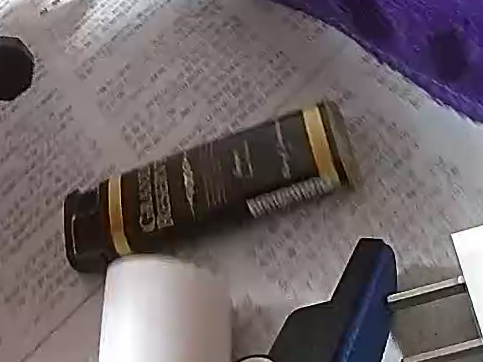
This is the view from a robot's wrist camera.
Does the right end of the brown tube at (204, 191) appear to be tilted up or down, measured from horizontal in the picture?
Up.
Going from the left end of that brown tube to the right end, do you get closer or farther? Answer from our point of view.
Closer.
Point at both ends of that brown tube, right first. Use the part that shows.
(348, 136) and (62, 245)
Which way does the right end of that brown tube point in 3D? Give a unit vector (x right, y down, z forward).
[0.92, -0.34, -0.21]
